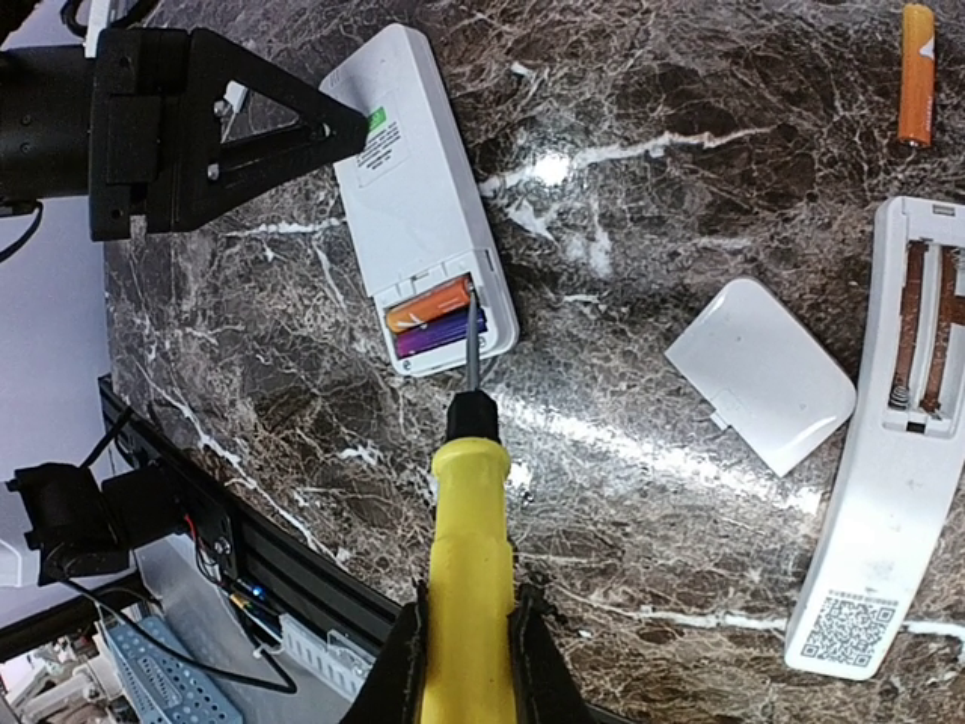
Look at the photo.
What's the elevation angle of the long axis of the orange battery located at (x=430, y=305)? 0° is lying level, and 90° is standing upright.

2 deg.

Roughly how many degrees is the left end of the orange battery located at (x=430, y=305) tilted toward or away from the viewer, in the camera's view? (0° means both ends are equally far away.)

39 deg away from the viewer.

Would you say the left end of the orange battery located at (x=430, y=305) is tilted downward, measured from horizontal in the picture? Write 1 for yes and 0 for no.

1

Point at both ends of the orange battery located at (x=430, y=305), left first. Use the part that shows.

(x=387, y=324) and (x=472, y=287)

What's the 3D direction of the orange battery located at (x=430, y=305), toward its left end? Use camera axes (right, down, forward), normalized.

x=-0.78, y=0.24, z=0.58

